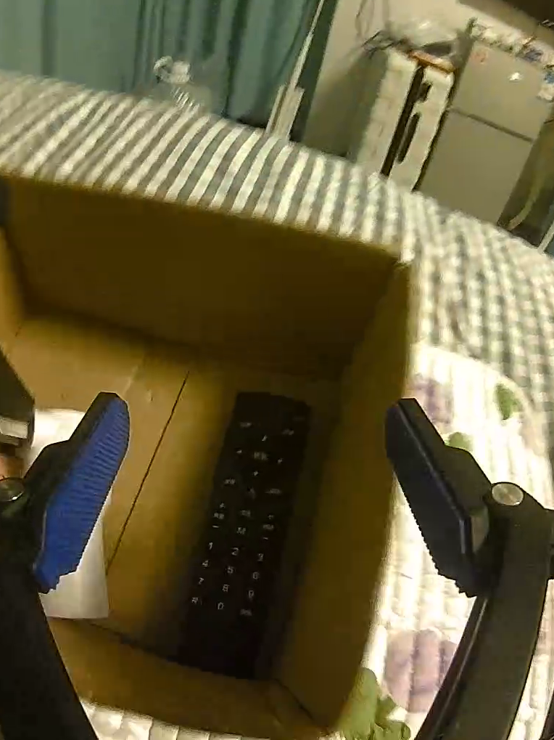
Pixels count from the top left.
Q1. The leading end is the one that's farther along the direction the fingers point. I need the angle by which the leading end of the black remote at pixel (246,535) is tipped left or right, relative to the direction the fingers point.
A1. 12 degrees right

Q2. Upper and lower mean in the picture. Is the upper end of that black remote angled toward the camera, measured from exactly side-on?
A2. no

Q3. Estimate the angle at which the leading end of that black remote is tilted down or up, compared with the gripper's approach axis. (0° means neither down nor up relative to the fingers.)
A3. 30 degrees up

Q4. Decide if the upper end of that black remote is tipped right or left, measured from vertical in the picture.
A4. right

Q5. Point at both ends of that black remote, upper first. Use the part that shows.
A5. (274,394) and (215,673)

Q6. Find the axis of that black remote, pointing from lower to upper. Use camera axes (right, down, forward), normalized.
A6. [0.15, -0.81, 0.56]

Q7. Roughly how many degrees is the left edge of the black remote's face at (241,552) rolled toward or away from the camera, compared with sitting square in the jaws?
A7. 5 degrees toward

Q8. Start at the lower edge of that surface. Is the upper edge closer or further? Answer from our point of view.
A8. further

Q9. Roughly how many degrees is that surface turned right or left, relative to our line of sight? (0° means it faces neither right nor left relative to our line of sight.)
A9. 3 degrees right

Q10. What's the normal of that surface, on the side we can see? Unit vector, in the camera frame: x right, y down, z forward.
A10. [0.12, -0.55, -0.82]

